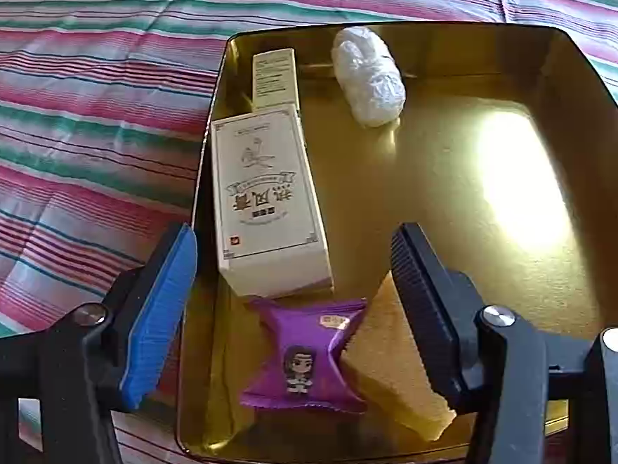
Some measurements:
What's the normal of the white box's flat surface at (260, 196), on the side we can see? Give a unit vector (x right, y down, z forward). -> [-0.12, -0.45, -0.88]
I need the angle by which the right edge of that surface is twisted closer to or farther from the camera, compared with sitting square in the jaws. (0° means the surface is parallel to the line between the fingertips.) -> Closer to the camera by 10°
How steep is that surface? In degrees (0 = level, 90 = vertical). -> 6°
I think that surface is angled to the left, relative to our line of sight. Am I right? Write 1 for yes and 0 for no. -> 1
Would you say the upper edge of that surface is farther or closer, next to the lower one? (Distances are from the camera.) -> Farther
